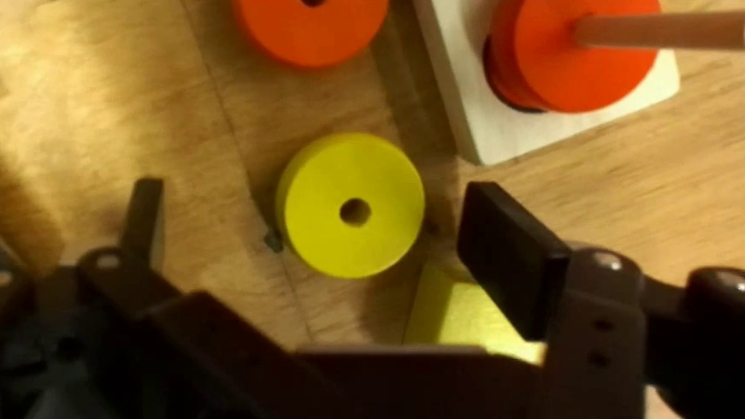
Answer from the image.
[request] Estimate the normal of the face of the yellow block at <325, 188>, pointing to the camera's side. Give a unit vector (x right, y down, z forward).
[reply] x=0.28, y=0.24, z=-0.93
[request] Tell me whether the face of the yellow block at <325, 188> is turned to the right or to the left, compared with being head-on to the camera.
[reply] to the right
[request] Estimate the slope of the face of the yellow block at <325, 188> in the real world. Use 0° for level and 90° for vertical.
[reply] 3°
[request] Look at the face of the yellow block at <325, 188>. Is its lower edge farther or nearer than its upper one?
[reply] farther
